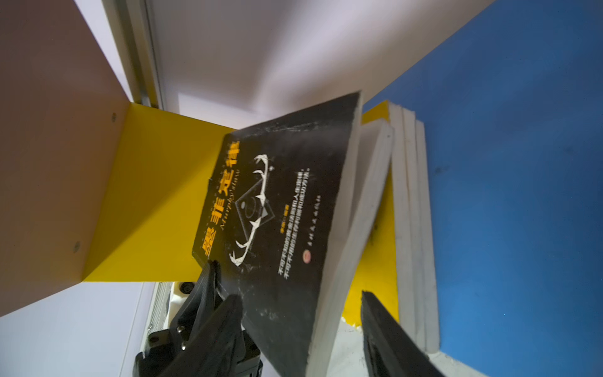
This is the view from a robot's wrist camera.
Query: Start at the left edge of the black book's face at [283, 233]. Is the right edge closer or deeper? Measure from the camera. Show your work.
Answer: Normal (right, down, forward): (-0.73, -0.21, -0.65)
Result: closer
